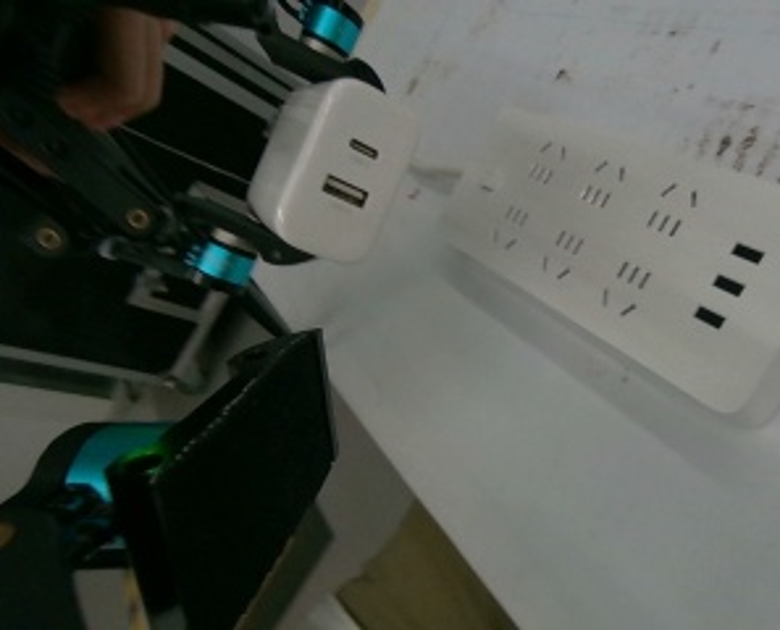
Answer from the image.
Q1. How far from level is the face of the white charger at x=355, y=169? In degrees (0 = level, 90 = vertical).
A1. 76 deg.

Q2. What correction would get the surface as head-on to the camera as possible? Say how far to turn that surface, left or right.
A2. Turn it left by 12 deg.

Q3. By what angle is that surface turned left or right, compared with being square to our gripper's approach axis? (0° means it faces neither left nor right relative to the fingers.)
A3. Right by 29 deg.

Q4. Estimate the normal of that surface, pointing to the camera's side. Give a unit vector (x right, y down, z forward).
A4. [0.26, 0.26, -0.93]

